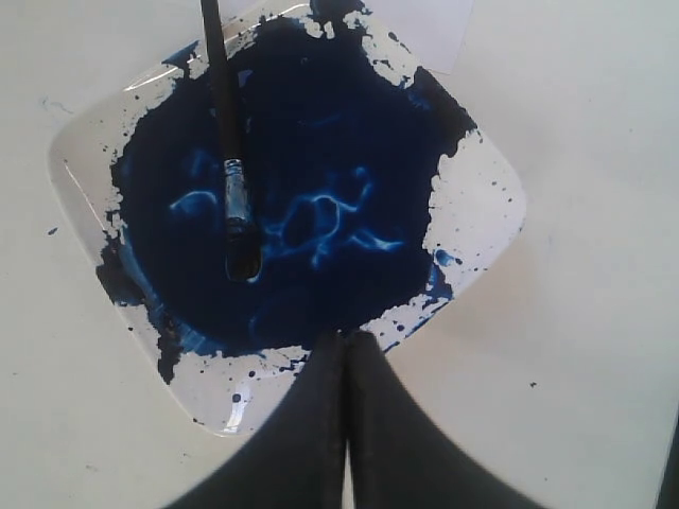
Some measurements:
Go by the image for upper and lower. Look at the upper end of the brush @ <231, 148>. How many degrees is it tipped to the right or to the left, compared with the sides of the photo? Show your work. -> Ends: upper <210, 0>; lower <249, 281>
Result: 8° to the left
